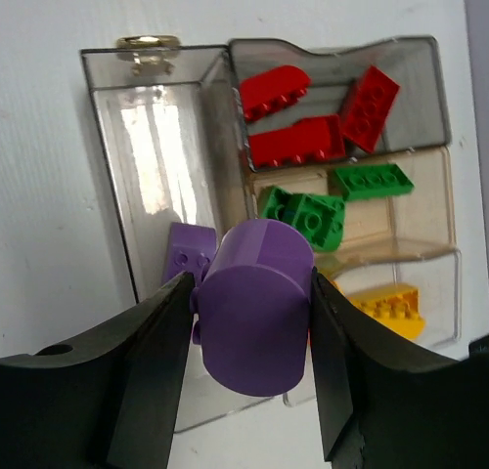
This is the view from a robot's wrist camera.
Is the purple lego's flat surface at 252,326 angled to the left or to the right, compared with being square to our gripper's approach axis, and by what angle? left by 7°
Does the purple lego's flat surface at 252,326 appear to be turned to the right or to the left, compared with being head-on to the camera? left
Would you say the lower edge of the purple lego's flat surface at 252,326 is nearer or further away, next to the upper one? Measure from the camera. further away
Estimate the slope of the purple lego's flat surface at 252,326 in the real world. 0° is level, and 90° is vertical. 34°
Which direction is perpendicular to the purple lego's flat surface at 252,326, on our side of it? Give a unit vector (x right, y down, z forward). (-0.17, 0.41, -0.90)
